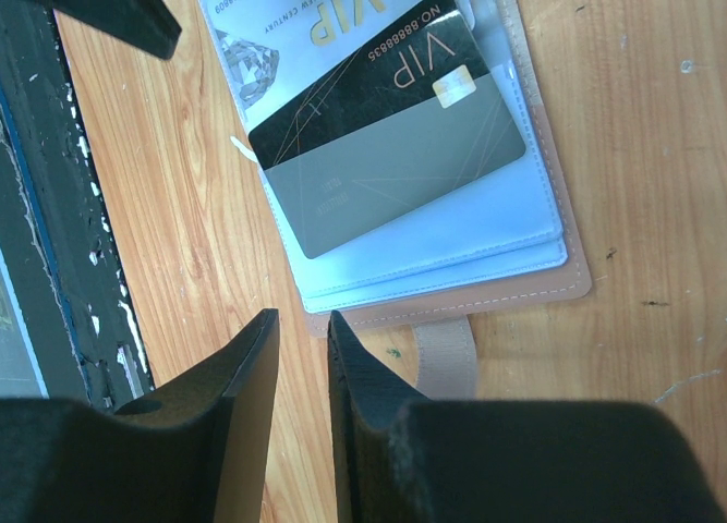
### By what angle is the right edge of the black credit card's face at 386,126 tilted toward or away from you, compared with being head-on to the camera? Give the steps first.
Normal (right, down, forward): x=-0.40, y=0.27, z=-0.88
Result: Toward by 21°.

